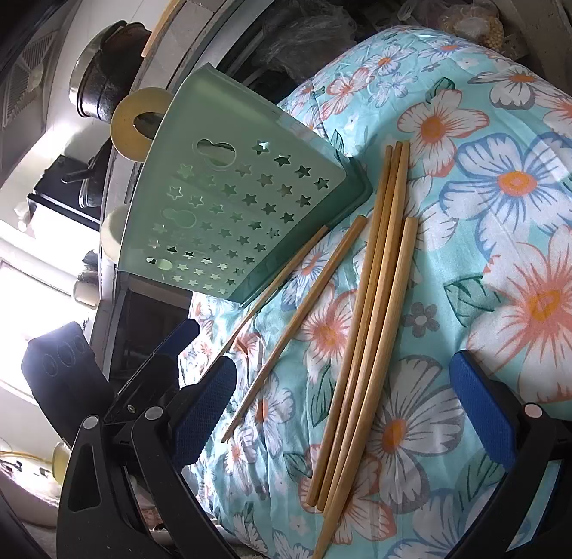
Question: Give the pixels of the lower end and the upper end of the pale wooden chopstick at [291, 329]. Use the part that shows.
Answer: [222, 442] and [363, 216]

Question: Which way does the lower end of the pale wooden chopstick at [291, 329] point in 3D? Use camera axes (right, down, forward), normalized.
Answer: x=-0.49, y=0.82, z=0.28

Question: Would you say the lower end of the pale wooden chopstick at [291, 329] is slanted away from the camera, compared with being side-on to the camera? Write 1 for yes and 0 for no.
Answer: 1

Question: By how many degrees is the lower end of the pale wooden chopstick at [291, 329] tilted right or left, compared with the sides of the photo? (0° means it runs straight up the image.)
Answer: Left by 32 deg.

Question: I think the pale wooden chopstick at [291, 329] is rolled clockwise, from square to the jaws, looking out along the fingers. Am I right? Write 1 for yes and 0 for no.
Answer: 1

